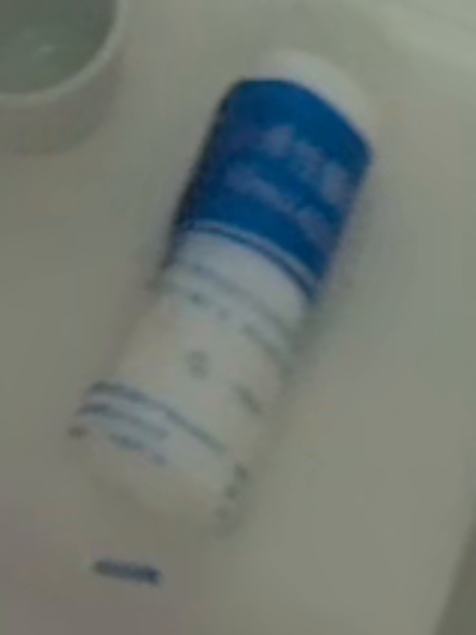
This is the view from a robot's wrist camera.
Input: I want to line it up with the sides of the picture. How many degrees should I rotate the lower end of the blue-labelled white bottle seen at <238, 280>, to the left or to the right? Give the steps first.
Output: Ends: lower <146, 515>; upper <324, 61>
Result: turn it right by 21 degrees
